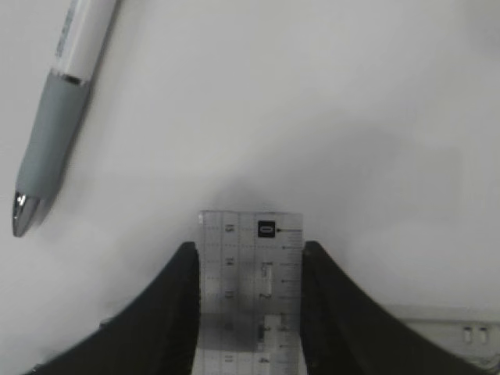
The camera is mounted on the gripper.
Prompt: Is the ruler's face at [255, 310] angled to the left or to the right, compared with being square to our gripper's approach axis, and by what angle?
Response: Left by 6 degrees.

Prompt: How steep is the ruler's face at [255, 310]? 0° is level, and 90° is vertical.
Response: 2 degrees.

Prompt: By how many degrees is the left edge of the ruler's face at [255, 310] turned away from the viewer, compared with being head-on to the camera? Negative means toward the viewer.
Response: 4

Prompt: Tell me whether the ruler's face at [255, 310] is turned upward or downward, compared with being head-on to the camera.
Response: Down.

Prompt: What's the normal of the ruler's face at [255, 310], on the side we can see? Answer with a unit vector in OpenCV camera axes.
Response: (-0.08, 0.15, -0.98)

